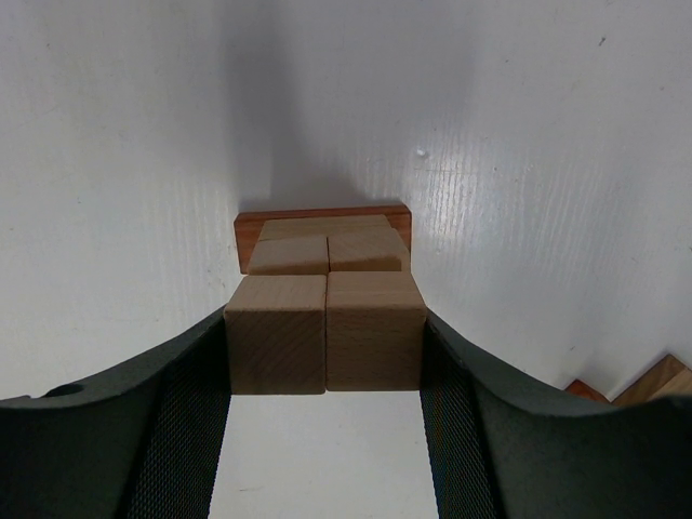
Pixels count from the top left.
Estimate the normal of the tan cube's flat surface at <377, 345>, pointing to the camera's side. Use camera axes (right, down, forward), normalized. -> (0.03, 0.31, -0.95)
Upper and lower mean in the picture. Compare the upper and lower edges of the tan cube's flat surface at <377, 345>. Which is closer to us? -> Upper.
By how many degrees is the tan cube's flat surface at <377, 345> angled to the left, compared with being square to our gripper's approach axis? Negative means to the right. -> -3
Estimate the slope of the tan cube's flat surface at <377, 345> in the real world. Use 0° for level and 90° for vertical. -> 5°.
